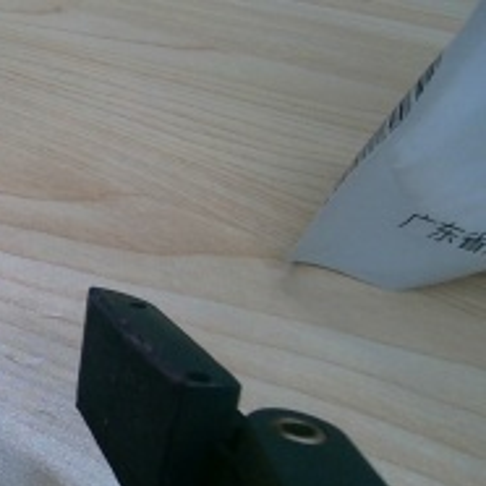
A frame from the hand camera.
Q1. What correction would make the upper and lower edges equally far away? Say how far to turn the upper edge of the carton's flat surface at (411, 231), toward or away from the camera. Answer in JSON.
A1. {"turn": "away", "degrees": 41}

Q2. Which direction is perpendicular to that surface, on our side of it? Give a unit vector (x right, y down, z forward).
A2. [-0.11, 0.66, -0.74]

